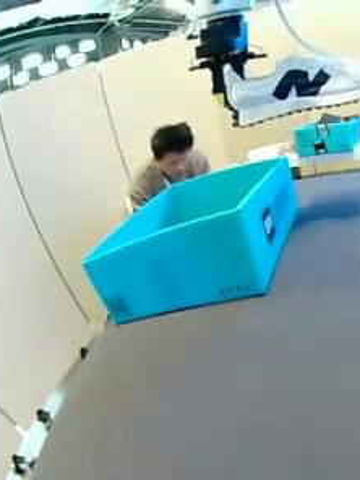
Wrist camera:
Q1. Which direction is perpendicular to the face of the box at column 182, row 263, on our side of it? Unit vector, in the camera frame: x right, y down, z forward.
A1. x=-0.36, y=0.46, z=-0.81

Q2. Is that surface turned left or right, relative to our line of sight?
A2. left

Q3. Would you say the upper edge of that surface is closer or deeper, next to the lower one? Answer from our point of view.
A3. closer

